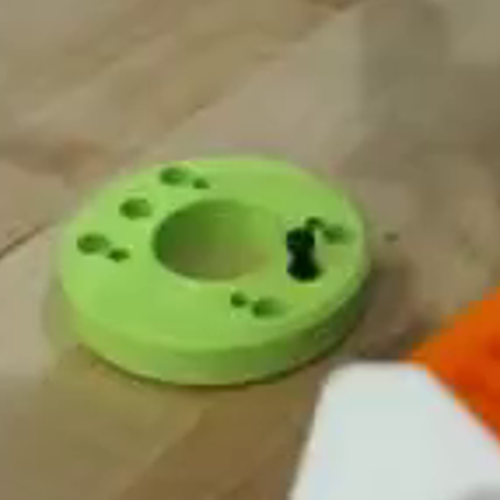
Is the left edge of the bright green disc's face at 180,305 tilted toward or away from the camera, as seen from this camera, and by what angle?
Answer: Away from the camera by 6°
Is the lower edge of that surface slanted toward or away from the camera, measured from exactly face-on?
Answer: Toward the camera
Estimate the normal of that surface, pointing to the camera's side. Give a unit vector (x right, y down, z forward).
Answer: [-0.03, -0.75, -0.66]
